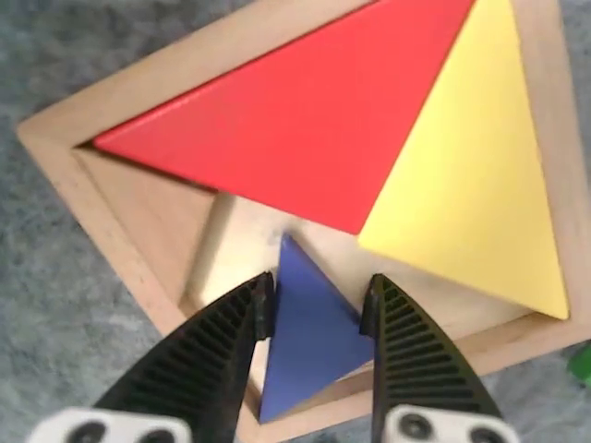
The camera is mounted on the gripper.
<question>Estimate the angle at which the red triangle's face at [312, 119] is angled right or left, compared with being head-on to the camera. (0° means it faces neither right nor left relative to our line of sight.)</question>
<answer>6° right</answer>
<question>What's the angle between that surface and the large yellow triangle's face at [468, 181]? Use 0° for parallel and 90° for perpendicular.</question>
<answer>1°</answer>
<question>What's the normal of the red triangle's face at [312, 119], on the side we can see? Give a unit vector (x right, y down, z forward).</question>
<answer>(0.07, 0.37, -0.93)</answer>
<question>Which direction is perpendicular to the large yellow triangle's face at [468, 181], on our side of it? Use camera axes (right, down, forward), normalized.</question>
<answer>(0.08, 0.35, -0.93)</answer>
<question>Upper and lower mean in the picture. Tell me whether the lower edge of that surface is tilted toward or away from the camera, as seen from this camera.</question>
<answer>away</answer>
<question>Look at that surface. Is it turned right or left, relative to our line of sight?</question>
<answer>right</answer>
